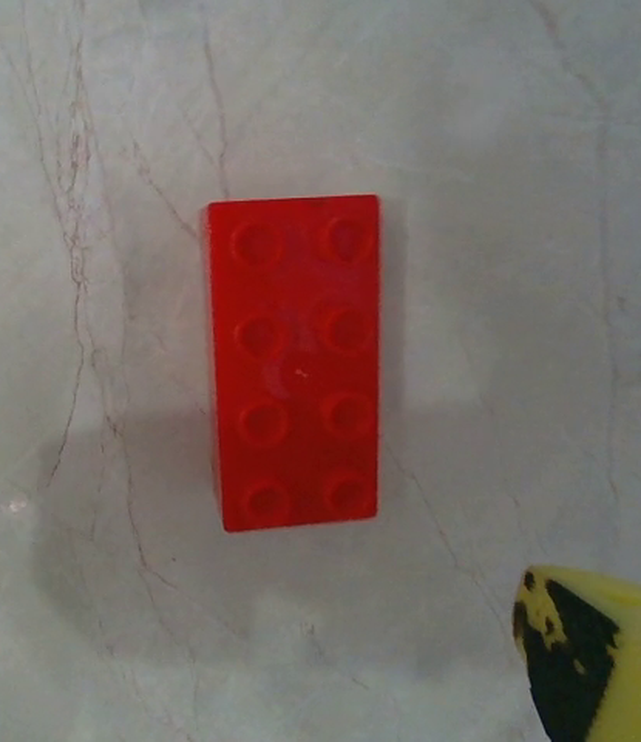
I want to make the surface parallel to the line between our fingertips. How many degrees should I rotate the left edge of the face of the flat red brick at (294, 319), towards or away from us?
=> turn it away from us by 6°
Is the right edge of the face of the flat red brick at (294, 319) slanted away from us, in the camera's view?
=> yep
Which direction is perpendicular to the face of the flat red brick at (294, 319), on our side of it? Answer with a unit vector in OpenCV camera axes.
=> (0.27, 0.20, -0.94)
